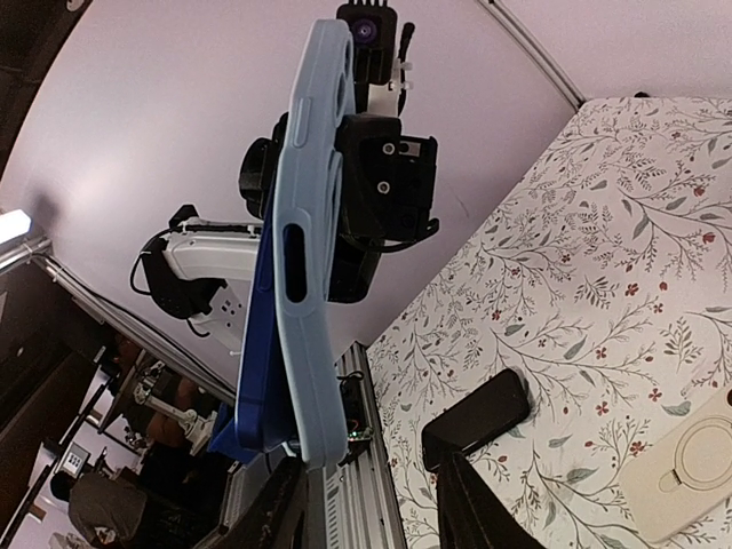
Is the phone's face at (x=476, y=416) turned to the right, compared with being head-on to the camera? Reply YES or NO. NO
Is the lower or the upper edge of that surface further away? the upper edge
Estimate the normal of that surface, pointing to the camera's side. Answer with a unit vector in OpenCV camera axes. [-0.76, -0.57, -0.32]
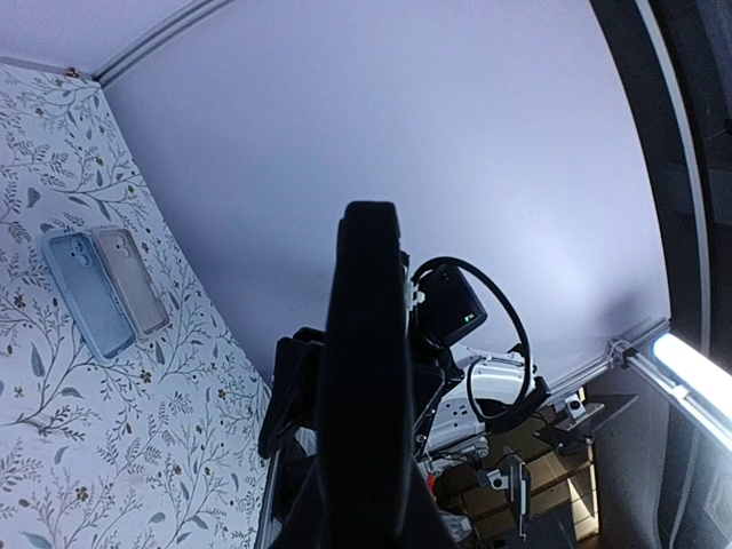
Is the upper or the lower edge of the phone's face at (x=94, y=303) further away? the upper edge
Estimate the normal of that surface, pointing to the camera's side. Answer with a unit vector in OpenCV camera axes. [0.91, -0.40, -0.08]
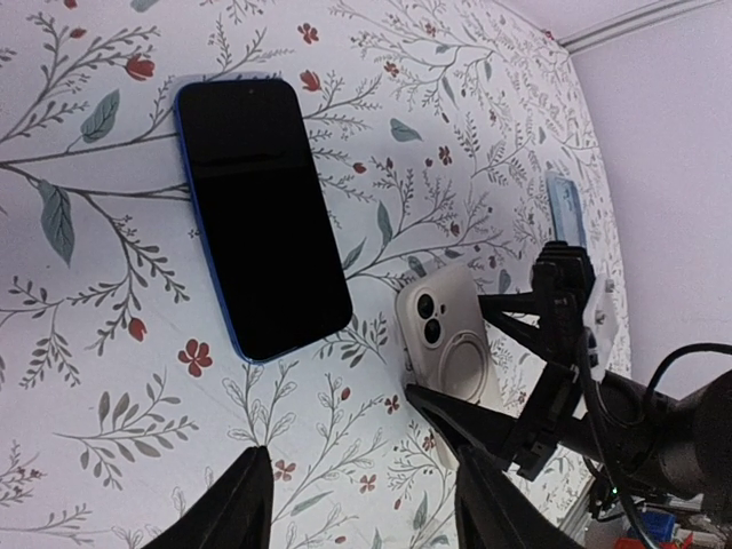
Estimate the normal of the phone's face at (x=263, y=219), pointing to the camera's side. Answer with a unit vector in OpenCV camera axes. [0.62, -0.07, -0.78]
